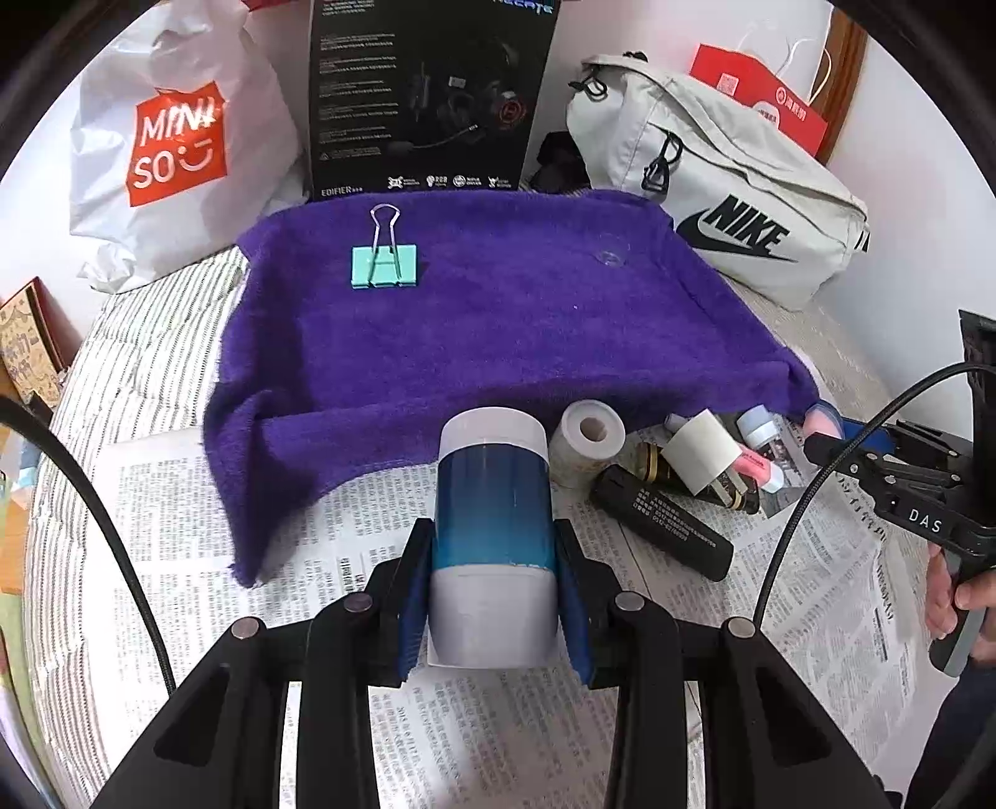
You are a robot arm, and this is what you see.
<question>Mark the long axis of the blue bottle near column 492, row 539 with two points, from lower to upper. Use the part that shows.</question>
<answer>column 502, row 670 and column 482, row 407</answer>
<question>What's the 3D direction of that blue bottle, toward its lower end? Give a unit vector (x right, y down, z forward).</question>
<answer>(0.08, 0.83, -0.56)</answer>
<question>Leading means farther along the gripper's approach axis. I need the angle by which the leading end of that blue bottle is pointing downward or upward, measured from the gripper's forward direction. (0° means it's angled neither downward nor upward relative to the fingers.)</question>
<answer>45° up</answer>
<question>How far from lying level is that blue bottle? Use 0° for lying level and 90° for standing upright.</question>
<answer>1°</answer>
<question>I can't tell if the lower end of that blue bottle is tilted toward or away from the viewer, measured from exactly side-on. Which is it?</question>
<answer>toward</answer>
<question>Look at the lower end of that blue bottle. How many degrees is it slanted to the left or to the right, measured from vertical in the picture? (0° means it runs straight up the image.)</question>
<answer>4° right</answer>
